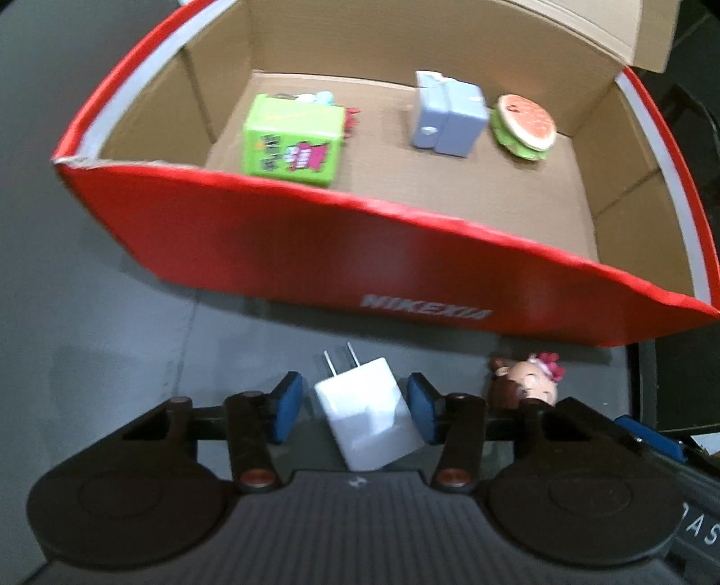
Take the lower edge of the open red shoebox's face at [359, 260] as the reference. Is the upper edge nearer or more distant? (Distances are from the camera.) Nearer.
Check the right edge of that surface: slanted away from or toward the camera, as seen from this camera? Toward the camera.
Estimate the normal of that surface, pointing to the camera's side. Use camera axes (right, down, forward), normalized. x=-0.15, y=0.94, z=-0.32
